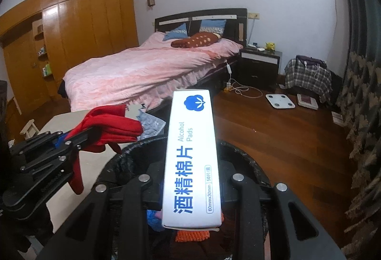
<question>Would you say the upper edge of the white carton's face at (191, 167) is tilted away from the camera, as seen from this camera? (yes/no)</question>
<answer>Yes.</answer>
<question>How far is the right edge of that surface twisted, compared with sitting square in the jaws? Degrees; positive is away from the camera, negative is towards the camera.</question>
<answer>-2</answer>
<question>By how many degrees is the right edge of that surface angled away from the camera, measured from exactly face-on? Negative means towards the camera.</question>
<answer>-2</answer>
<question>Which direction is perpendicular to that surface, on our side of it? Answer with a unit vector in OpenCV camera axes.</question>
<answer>x=-0.03, y=-0.56, z=-0.83</answer>
